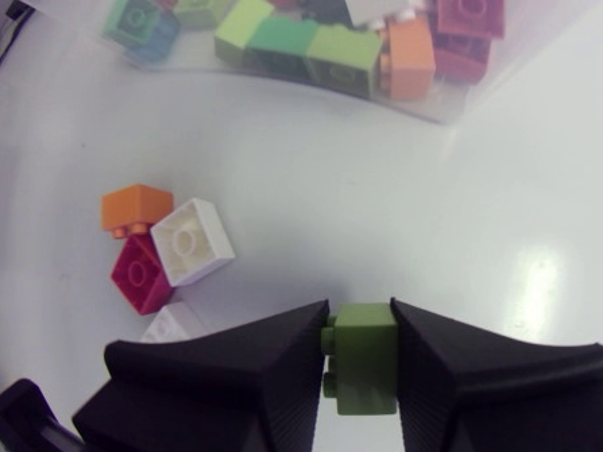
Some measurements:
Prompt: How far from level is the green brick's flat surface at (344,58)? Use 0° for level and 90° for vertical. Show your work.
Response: Normal (right, down, forward): x=-0.29, y=0.95, z=0.07
Up: x=-0.22, y=-0.09, z=-0.97
Result: 85°

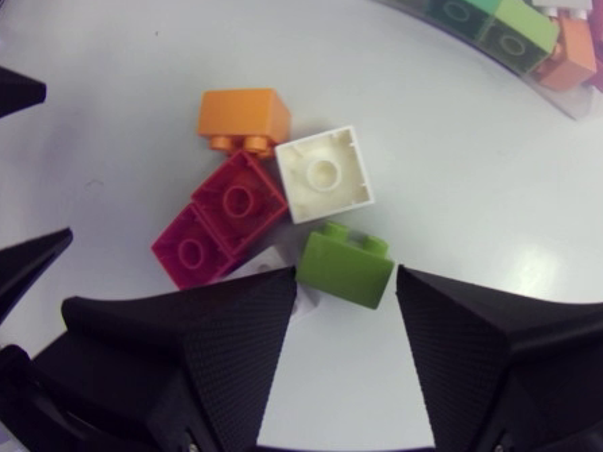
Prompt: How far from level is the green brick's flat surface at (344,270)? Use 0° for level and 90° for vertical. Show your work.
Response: Normal (right, down, forward): x=-0.23, y=0.10, z=-0.97
Up: x=-0.19, y=0.03, z=-0.98
Result: 4°

